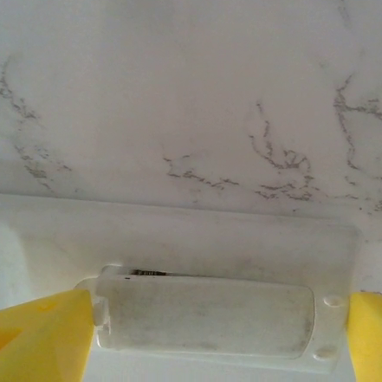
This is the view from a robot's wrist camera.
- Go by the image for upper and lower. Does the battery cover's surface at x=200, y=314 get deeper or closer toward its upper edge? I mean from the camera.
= Closer.
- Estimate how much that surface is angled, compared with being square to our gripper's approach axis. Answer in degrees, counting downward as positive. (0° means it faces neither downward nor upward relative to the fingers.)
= -16
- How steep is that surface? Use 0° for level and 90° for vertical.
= 8°.
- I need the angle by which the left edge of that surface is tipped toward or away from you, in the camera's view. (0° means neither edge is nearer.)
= 5° away from me.
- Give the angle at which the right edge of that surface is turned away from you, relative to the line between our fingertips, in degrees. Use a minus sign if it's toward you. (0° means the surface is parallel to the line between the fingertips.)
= -1
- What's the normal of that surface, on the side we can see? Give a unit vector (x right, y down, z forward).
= [-0.10, 0.20, -0.98]
